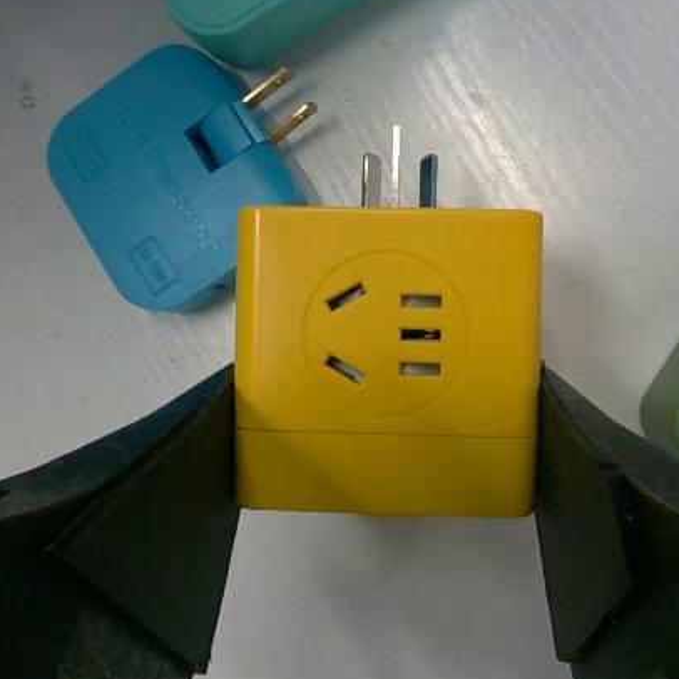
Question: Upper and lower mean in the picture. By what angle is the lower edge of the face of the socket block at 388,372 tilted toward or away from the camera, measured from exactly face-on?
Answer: Away by 7 degrees.

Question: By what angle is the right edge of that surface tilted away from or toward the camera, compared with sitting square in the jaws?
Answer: Toward by 1 degree.

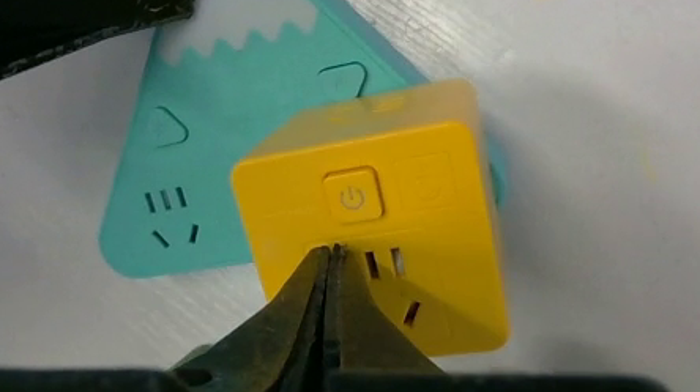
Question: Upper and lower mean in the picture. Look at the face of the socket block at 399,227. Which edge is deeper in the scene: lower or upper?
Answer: Lower.

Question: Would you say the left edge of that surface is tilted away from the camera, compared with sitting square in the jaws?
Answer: Yep.

